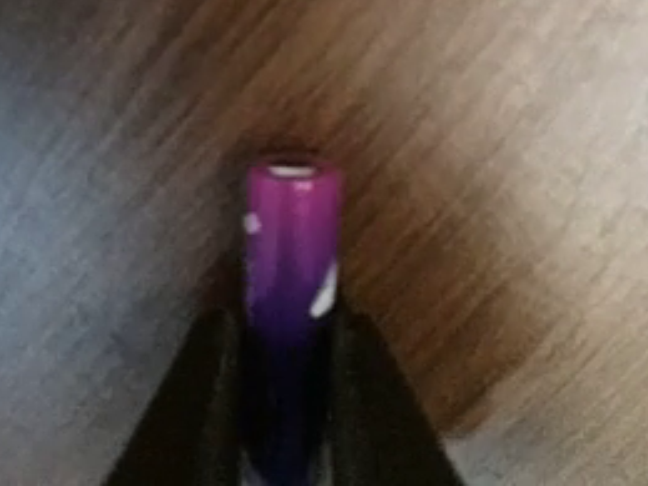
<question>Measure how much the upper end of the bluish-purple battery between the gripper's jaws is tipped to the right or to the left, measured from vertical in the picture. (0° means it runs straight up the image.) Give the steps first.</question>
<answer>Ends: upper (295, 157); lower (278, 485)
Result: 3 degrees right.</answer>
